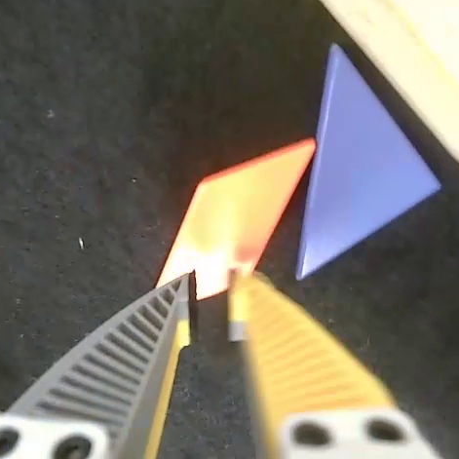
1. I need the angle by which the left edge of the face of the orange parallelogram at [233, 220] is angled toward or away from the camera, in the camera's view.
4° away
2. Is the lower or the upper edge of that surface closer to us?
Upper
